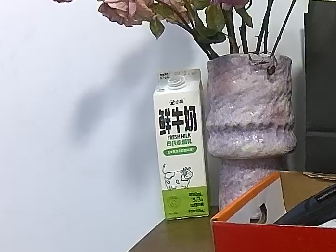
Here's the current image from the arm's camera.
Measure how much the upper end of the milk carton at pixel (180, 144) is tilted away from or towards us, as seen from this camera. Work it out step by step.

Ends: upper (173, 71); lower (190, 218)
Axis, lower to upper (right, down, forward): x=-0.13, y=-0.99, z=0.00
Result: 3 deg towards

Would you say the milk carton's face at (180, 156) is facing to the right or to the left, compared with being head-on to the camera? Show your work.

Normal (right, down, forward): x=-0.19, y=0.03, z=-0.98
Result: left

